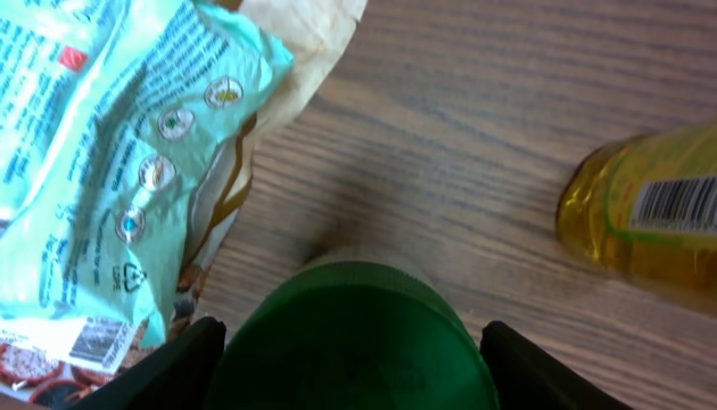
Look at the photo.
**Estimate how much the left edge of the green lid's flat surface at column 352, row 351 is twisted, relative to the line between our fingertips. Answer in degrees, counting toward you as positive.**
0

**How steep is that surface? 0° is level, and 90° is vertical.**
2°

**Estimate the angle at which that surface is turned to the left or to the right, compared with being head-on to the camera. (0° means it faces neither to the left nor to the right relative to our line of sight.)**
to the left by 1°

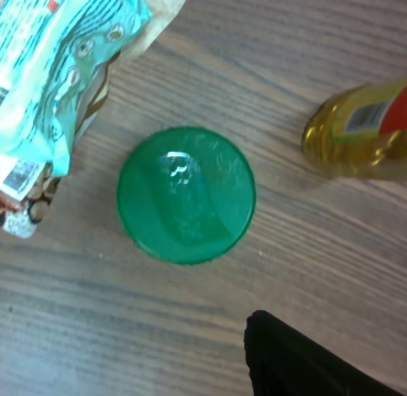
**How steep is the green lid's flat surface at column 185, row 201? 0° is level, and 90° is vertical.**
3°

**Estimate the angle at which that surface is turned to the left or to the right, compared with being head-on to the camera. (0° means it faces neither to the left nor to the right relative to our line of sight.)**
to the right by 7°

